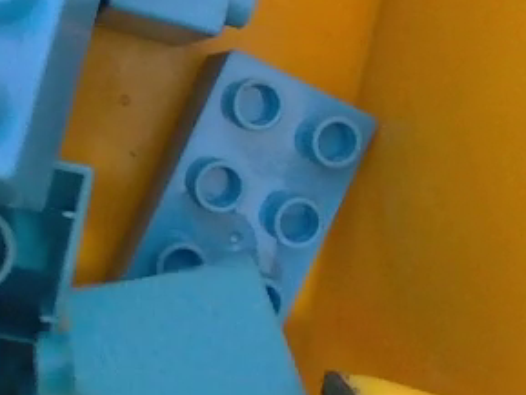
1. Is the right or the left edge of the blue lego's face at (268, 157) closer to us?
The left edge
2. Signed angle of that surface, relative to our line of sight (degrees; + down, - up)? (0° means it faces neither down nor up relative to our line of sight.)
5
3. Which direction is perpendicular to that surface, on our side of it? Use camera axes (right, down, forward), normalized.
(0.27, 0.13, -0.95)
